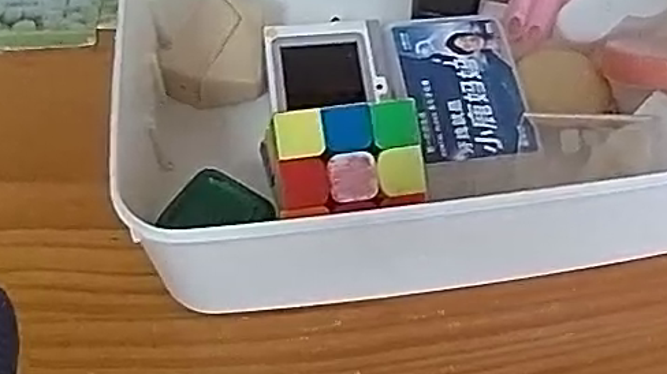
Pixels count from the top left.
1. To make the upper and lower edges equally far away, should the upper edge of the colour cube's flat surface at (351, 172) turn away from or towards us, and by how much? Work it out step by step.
Normal (right, down, forward): x=0.10, y=-0.12, z=-0.99
Result: turn it towards us by 8°
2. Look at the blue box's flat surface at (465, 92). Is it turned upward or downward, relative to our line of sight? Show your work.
Normal (right, down, forward): x=0.03, y=-0.52, z=-0.85
Result: up
